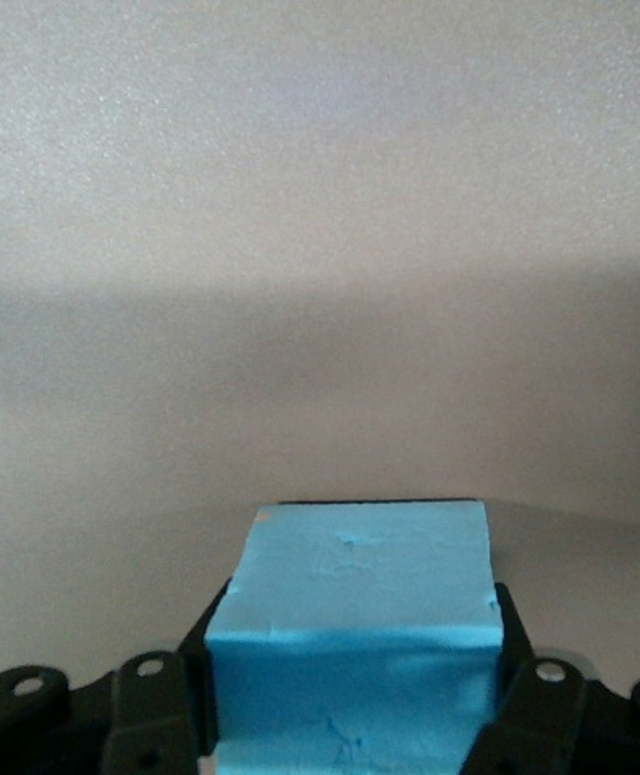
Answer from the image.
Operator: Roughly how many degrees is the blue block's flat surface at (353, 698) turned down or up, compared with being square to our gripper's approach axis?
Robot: down by 8 deg
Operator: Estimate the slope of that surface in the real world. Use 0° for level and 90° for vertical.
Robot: 3 deg
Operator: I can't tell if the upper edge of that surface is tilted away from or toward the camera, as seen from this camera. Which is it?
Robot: toward
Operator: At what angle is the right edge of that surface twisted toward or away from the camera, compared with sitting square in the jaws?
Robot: 0 deg
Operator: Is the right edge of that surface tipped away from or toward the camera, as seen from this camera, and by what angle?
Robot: toward by 5 deg
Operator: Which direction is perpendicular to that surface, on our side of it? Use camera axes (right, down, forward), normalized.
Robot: (-0.13, 0.21, -0.97)
